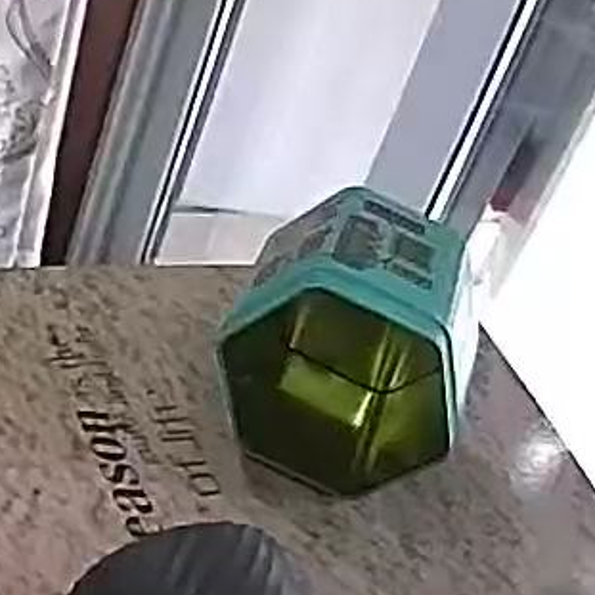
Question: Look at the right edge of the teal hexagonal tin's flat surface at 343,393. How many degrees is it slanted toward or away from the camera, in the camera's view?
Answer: Toward by 15°

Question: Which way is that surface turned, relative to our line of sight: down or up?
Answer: Down

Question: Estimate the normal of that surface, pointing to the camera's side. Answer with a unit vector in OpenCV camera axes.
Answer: (-0.24, 0.49, -0.84)

